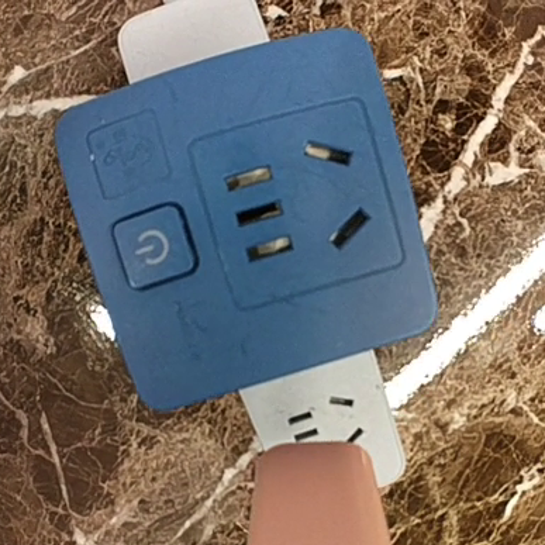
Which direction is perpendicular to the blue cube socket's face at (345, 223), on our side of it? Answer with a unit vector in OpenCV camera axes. x=0.03, y=0.12, z=-0.99
